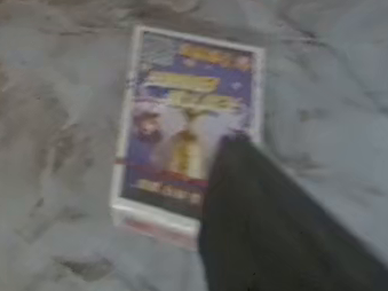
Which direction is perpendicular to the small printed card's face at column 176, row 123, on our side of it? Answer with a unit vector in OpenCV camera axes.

[0.00, -0.45, -0.89]

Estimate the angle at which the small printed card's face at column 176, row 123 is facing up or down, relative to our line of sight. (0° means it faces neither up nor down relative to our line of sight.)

28° up

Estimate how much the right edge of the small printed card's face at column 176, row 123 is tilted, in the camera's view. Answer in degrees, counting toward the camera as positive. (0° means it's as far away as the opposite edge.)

1

